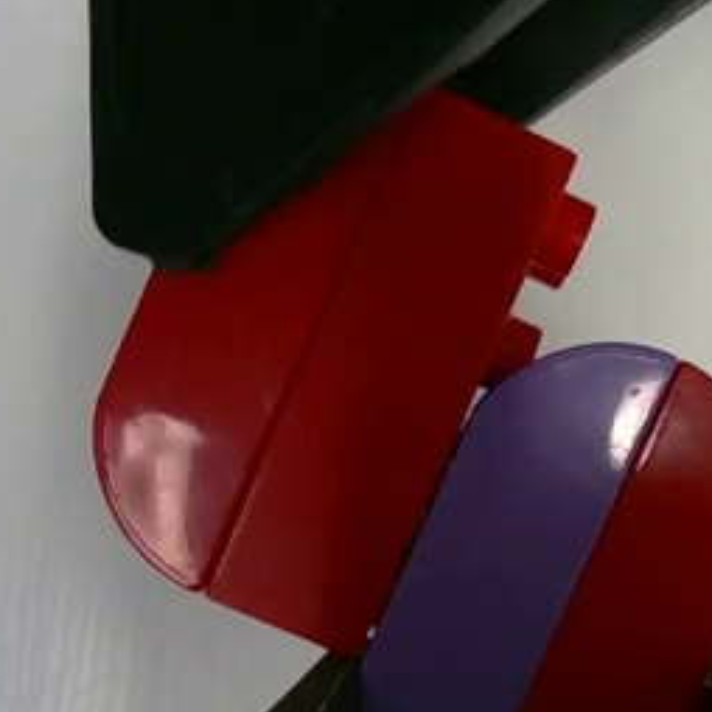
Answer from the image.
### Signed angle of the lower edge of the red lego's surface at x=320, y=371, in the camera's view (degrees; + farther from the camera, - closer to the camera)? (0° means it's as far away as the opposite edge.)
-2

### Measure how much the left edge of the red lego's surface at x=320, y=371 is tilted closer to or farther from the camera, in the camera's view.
8° farther.

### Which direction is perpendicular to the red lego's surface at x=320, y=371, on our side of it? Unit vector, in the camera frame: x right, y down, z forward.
[-0.12, -0.05, -0.99]

